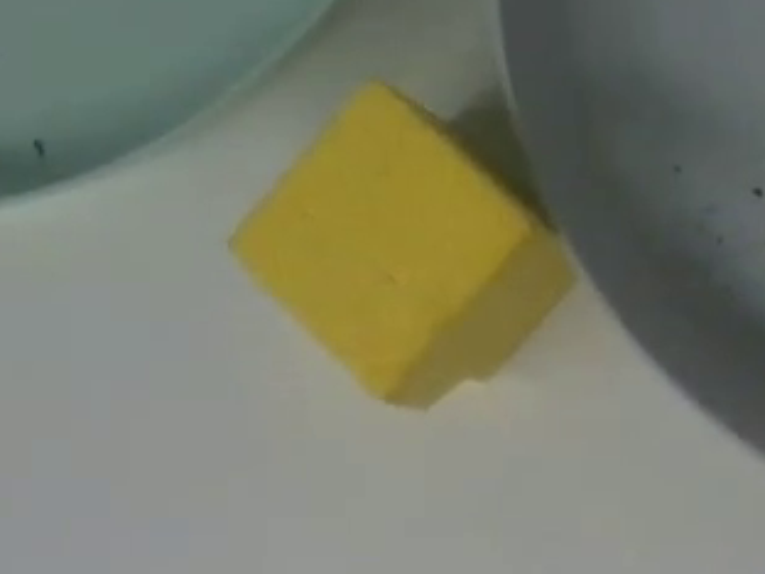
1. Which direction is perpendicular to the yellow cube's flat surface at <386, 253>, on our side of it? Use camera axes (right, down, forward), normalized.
x=-0.34, y=-0.12, z=-0.93
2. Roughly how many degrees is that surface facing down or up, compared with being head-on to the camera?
up by 8 deg
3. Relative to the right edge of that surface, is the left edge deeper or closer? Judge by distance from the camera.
deeper
